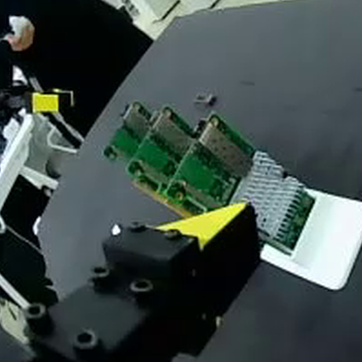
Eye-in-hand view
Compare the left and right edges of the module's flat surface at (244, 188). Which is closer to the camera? the left edge
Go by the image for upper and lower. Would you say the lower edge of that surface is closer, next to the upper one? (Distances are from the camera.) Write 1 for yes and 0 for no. 0
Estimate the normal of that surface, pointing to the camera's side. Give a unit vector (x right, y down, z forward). (0.37, 0.28, -0.88)
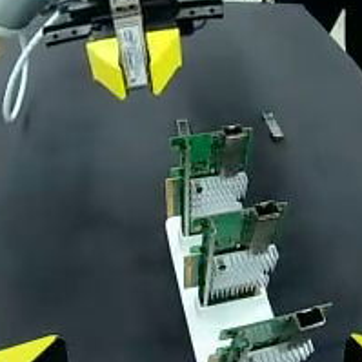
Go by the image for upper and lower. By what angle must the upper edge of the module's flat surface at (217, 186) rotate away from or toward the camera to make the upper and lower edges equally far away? turn it 45° away from the camera
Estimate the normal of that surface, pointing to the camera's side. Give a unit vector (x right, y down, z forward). (0.03, 0.69, -0.72)
